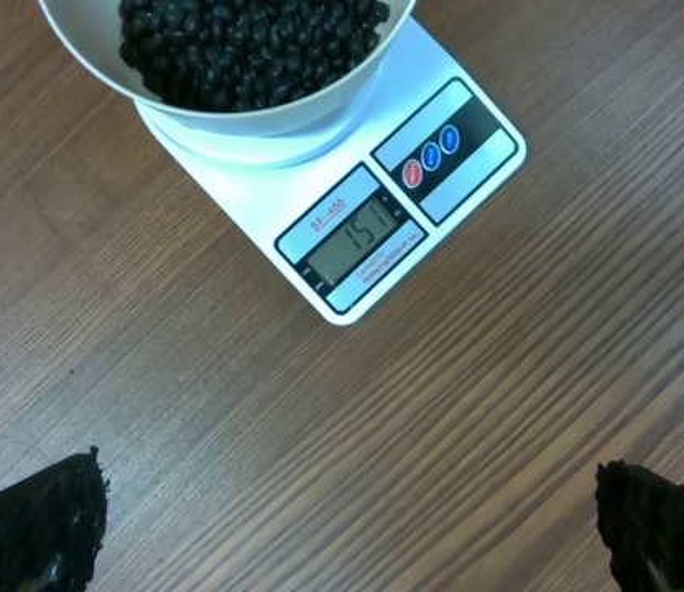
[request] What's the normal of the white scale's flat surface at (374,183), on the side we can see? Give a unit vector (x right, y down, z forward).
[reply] [0.05, 0.00, -1.00]
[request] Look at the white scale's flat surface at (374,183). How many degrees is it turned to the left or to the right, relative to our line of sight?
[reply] to the right by 6 deg
